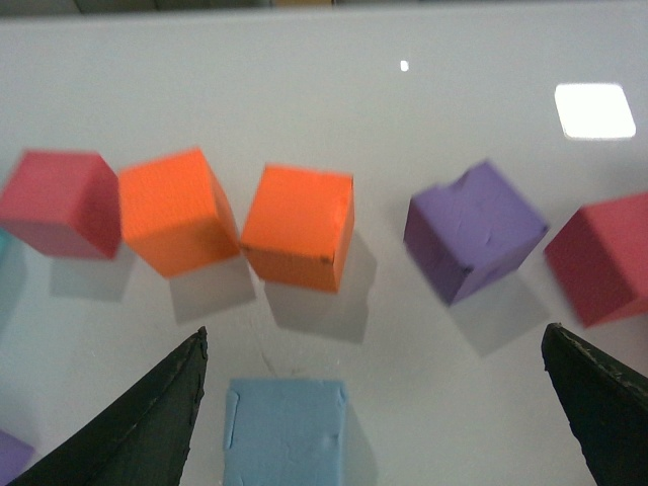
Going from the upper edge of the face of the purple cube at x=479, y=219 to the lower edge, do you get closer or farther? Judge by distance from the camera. Closer
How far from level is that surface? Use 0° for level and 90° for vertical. 1 degree
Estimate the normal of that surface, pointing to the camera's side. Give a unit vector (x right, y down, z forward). [-0.10, -0.44, -0.89]
